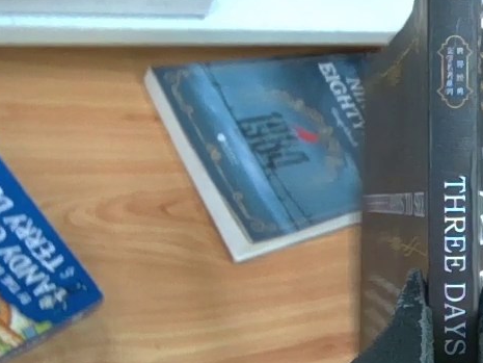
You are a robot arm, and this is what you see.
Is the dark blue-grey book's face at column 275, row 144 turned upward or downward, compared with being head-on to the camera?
up

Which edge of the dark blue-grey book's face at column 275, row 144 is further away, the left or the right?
right

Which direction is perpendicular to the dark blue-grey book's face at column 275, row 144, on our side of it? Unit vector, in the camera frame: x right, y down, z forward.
(0.31, -0.57, -0.76)

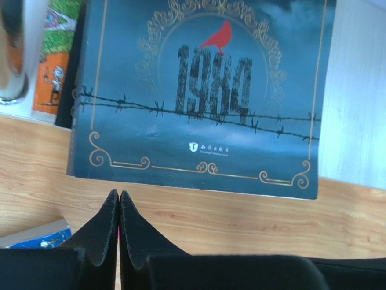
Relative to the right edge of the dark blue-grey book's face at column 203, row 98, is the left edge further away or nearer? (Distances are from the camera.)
nearer

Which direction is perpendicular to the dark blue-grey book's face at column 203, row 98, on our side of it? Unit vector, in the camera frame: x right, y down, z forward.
(0.43, -0.08, -0.90)

